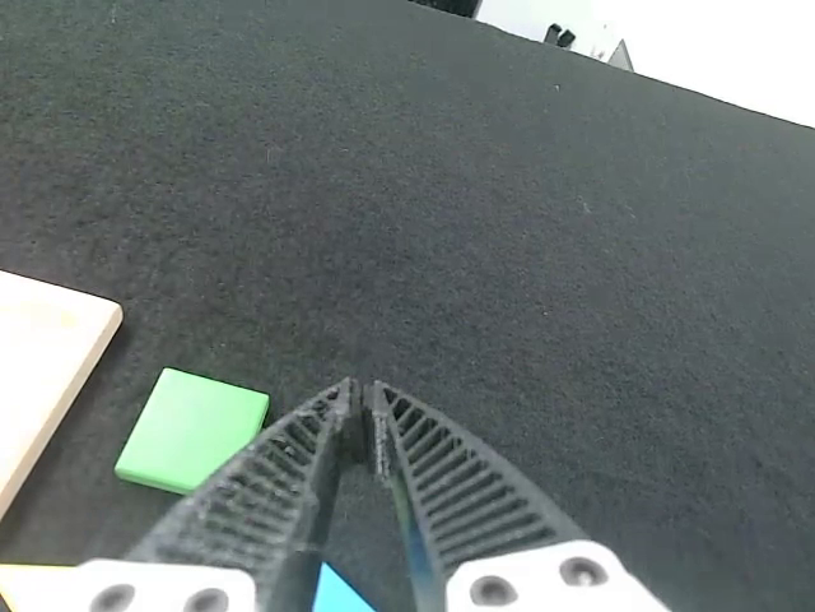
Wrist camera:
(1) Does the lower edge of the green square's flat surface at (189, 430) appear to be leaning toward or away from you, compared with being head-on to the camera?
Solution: Toward.
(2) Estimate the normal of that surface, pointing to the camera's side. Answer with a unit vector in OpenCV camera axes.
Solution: (0.24, -0.50, -0.83)
